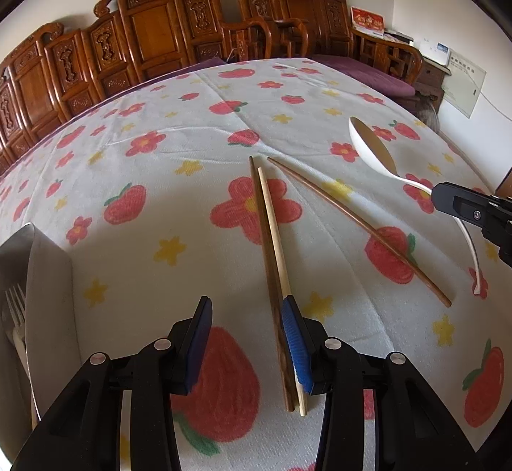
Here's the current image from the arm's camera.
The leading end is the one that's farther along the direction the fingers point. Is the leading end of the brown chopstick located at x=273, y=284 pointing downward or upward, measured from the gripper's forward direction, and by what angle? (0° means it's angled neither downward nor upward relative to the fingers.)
upward by 45°

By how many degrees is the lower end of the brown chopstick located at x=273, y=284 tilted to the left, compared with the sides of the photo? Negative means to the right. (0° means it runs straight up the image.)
-9

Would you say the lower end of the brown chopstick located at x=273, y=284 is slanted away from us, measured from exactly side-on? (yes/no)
no

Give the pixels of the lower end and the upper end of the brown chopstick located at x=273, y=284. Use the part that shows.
x=290, y=411 and x=251, y=156

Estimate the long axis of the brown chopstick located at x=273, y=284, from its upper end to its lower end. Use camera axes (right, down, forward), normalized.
x=0.12, y=0.84, z=-0.54

